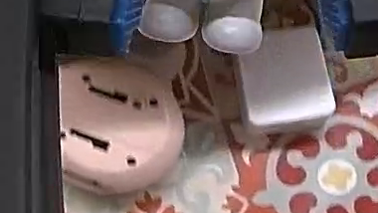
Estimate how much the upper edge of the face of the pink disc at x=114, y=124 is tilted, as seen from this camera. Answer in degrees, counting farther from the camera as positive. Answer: 11
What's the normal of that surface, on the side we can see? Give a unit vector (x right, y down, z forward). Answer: (0.13, -0.23, -0.96)
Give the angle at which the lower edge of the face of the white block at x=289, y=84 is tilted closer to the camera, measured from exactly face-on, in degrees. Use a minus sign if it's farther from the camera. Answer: 19
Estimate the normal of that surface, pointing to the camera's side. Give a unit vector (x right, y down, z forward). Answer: (0.03, -0.28, -0.96)
